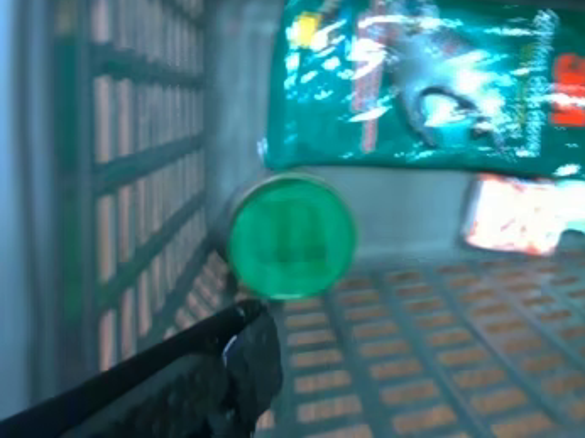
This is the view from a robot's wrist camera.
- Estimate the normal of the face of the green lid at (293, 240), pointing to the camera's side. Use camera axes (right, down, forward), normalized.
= x=0.11, y=0.13, z=-0.98
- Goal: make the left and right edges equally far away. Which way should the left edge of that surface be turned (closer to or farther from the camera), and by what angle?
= turn it farther from the camera by 7 degrees
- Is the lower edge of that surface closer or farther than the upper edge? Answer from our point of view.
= farther
